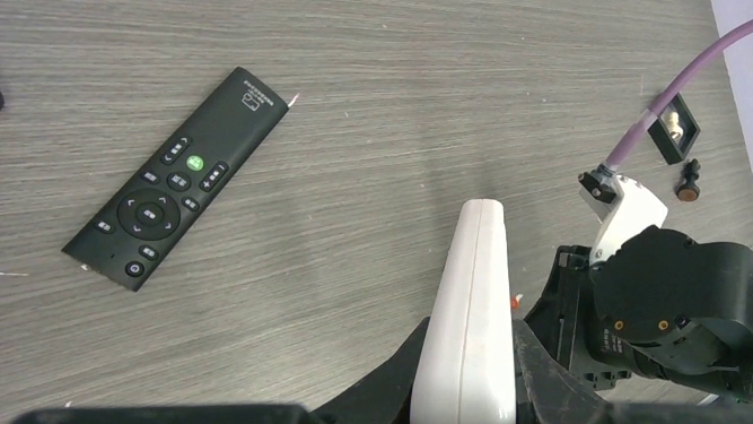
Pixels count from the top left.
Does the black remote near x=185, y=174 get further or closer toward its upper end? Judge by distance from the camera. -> Further.
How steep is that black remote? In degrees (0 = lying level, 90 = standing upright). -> 0 degrees.
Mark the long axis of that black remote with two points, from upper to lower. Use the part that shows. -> x=264, y=83 and x=100, y=272
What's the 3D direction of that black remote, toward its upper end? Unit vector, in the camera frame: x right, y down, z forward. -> x=0.48, y=-0.77, z=0.41
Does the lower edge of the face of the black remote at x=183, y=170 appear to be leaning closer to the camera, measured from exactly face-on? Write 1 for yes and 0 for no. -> 1
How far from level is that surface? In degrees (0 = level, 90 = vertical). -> 2 degrees.
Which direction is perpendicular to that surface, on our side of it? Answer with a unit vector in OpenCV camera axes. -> x=0.43, y=-0.20, z=-0.88
